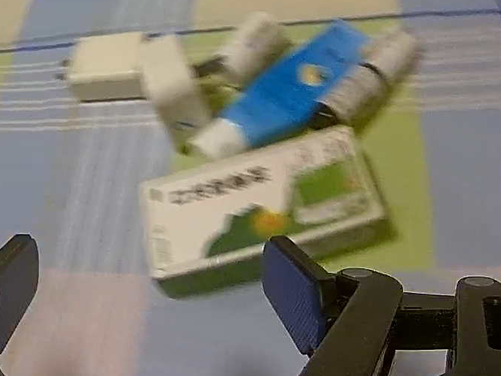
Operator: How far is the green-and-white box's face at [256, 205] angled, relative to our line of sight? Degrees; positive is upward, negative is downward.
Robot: 26
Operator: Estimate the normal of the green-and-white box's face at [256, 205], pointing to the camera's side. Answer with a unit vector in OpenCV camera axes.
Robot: (-0.14, -0.46, -0.88)
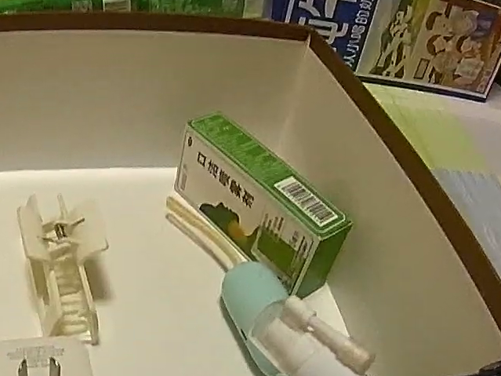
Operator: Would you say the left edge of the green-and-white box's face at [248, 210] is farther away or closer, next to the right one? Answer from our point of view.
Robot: Farther away
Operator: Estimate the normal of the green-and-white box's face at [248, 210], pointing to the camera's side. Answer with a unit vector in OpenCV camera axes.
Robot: (-0.70, 0.30, -0.65)
